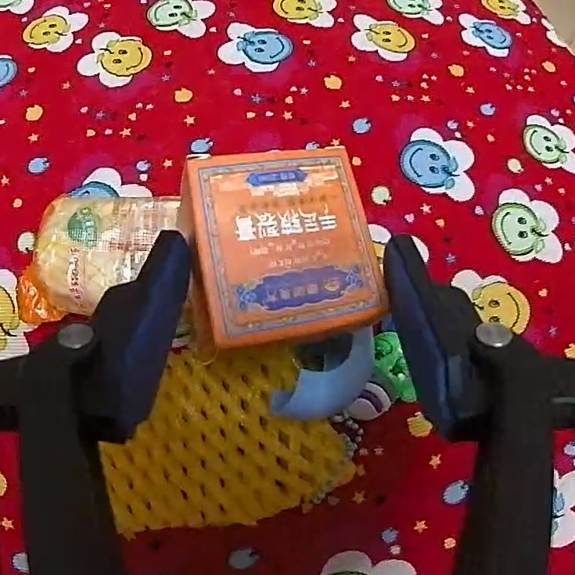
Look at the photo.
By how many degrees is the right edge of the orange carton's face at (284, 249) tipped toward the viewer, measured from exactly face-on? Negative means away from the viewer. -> -13
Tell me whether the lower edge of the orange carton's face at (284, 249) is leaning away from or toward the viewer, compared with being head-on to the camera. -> Toward
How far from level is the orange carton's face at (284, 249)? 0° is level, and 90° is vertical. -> 13°
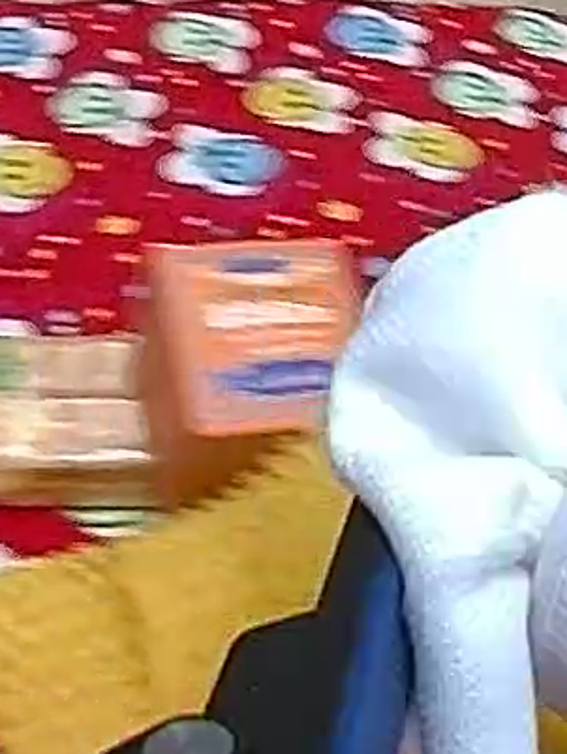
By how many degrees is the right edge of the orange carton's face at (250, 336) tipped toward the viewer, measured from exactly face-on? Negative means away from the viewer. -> -13
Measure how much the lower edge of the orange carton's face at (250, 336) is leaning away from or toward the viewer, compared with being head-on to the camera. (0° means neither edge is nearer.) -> Toward by 34°
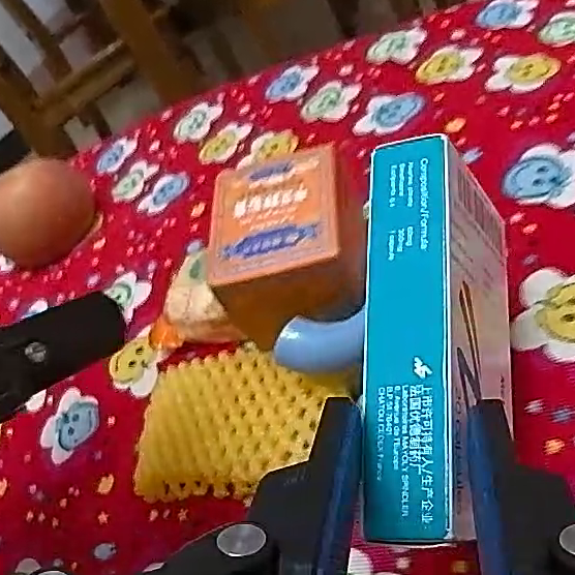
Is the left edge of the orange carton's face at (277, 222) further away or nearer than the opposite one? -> Further away
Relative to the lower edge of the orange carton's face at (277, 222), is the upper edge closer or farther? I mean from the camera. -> Farther
